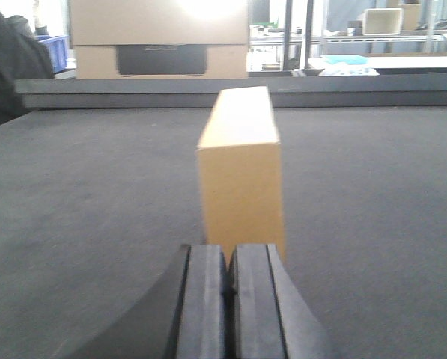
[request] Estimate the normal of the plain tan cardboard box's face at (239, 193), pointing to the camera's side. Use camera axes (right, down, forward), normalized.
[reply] (0.03, 0.35, -0.94)
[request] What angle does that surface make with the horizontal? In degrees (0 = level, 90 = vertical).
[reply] 87 deg
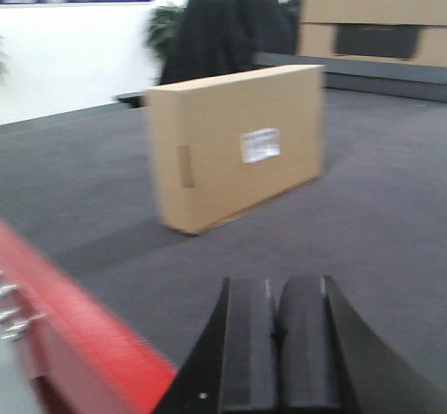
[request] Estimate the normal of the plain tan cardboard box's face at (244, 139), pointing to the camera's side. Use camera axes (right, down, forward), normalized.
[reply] (0.68, 0.30, -0.67)
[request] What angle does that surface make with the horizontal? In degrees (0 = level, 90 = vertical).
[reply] 89 deg
